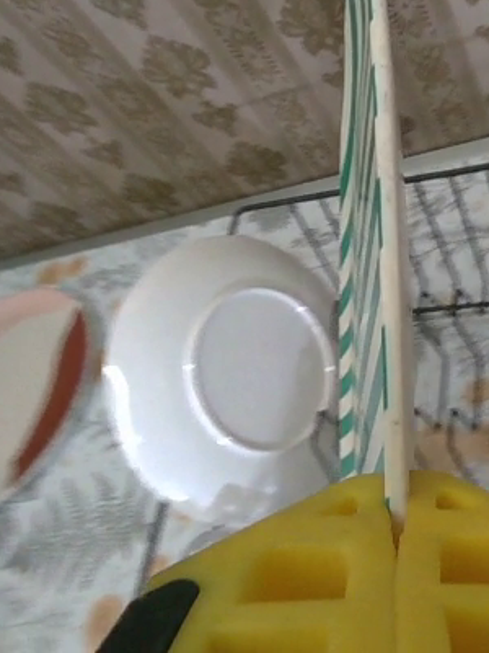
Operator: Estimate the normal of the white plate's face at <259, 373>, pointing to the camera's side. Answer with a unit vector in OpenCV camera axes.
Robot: (0.43, -0.19, -0.88)
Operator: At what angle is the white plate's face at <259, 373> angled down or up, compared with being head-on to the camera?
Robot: 9 degrees up.
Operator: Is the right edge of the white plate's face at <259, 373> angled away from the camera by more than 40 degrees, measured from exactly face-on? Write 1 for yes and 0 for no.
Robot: 0
